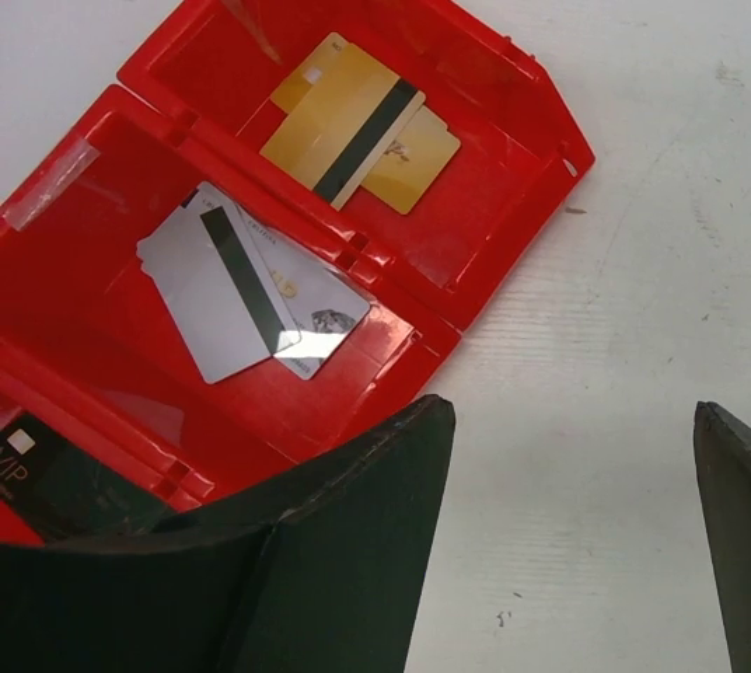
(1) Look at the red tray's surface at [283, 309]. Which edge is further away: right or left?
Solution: left
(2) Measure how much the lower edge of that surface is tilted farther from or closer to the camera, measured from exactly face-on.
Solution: closer by 5 degrees
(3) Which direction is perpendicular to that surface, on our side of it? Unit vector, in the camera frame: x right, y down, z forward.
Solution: x=-0.19, y=-0.04, z=-0.98
